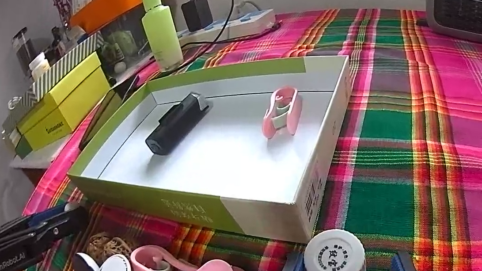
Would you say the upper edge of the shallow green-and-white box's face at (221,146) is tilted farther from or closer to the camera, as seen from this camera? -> Farther
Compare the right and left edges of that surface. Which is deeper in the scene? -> Left
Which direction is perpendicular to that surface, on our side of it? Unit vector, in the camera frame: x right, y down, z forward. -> (-0.34, -0.75, -0.57)
